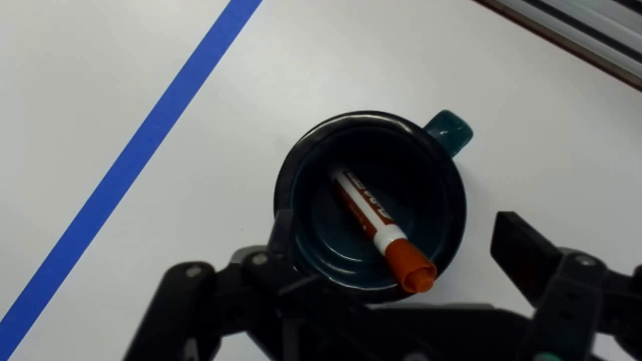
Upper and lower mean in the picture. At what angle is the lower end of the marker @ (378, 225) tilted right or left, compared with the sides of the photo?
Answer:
38° right
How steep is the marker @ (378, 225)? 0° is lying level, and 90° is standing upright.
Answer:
45°
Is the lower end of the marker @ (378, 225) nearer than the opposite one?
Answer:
Yep
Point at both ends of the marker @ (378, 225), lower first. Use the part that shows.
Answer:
(428, 290) and (332, 166)
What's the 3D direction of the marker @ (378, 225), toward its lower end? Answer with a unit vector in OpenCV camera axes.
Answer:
x=0.34, y=0.50, z=-0.80
